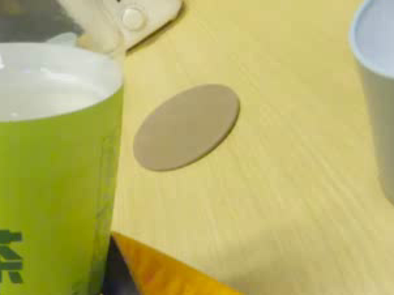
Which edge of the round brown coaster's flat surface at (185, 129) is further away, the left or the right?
the left edge
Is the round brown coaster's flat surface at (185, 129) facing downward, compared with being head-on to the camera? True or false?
false
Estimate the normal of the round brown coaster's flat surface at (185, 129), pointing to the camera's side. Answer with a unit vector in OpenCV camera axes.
x=-0.48, y=-0.68, z=-0.55
